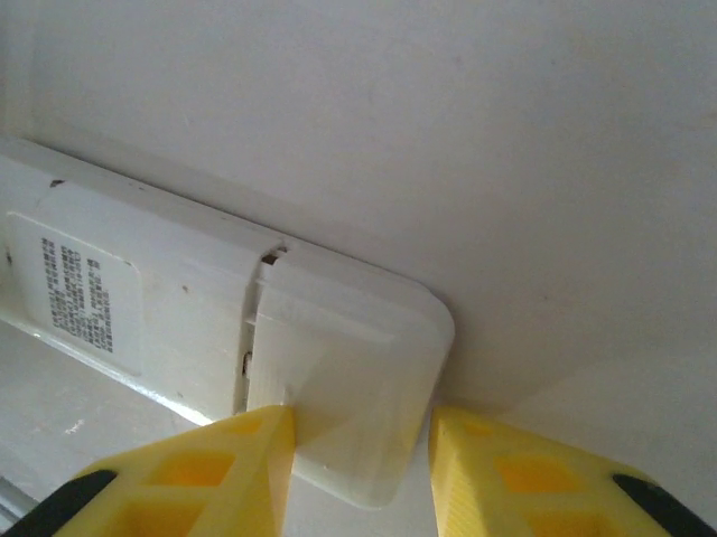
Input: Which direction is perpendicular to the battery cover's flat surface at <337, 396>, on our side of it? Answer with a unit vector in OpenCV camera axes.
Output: x=-0.24, y=0.39, z=-0.89
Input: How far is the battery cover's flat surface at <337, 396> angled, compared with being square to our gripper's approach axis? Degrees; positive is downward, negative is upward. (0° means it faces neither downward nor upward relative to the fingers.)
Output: -3
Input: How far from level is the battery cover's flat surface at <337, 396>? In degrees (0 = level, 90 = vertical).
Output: 10 deg
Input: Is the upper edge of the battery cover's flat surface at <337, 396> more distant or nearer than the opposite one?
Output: nearer
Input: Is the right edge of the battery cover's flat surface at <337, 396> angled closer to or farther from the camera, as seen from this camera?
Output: closer
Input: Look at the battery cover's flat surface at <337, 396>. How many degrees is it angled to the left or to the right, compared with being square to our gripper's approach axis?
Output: left by 14 deg
